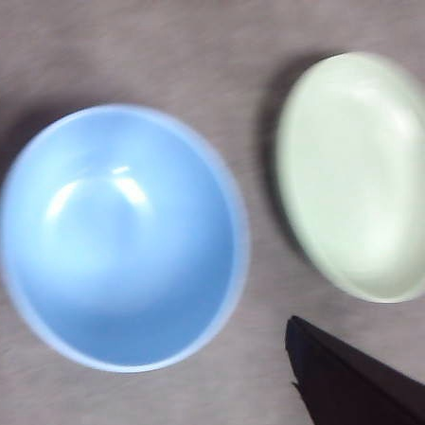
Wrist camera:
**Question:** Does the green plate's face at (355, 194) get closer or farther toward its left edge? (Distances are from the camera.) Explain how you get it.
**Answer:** Normal (right, down, forward): x=0.54, y=-0.13, z=-0.83
Result: closer

